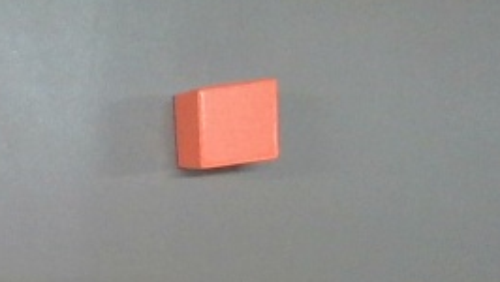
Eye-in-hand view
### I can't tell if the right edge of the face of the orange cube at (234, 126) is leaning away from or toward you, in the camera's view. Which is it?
Away

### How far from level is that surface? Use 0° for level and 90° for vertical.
3 degrees

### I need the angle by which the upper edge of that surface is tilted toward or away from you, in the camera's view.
1 degree toward

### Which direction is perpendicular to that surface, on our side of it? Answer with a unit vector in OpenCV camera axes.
(0.36, 0.03, -0.93)

